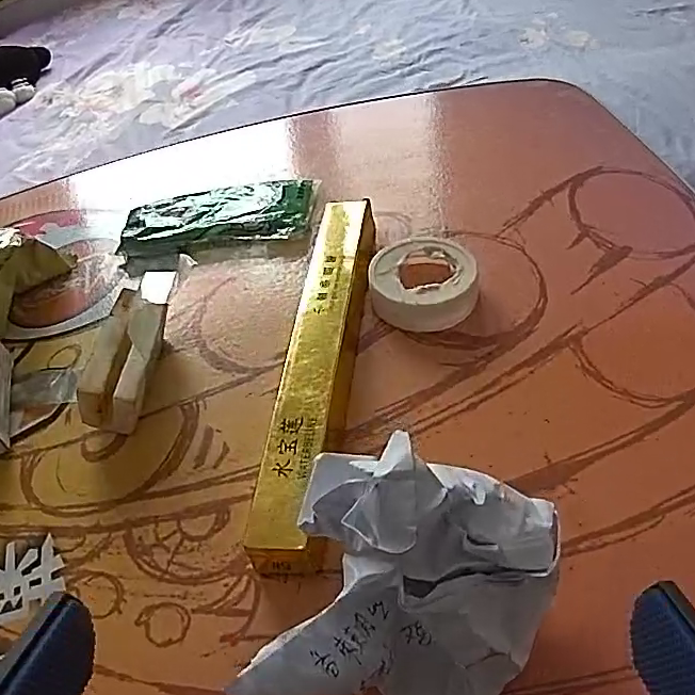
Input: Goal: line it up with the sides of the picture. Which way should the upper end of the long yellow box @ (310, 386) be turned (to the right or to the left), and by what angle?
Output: Turn it left by 13 degrees.
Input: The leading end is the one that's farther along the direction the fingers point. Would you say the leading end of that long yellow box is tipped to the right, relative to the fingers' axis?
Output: Yep.
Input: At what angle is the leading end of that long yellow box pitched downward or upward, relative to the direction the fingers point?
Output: Up by 37 degrees.
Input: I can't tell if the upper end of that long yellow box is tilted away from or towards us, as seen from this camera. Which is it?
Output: Away.
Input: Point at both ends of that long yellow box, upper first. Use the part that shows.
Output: (357, 199) and (267, 574)
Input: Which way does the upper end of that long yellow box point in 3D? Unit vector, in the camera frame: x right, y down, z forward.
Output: x=0.15, y=-0.72, z=0.68
